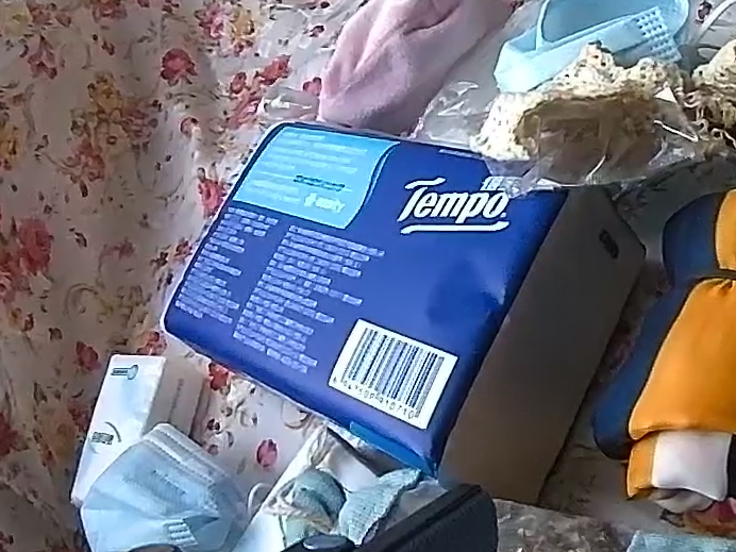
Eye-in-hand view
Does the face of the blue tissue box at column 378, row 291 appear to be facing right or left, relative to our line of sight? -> Left.
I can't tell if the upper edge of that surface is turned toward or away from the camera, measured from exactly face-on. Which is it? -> Away from the camera.
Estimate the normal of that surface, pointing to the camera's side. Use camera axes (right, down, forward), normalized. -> (-0.58, -0.48, -0.66)
